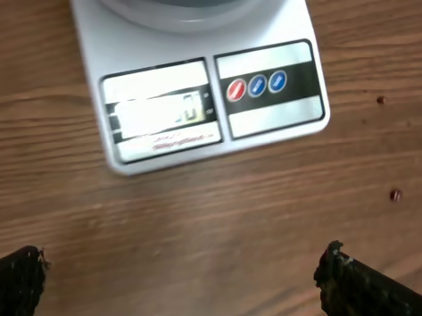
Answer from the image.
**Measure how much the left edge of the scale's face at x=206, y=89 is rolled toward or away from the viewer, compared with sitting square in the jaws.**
7° toward

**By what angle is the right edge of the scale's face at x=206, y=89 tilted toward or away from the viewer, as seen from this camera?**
11° away

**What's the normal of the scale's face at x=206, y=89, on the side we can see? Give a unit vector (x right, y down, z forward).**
[0.21, -0.02, -0.98]

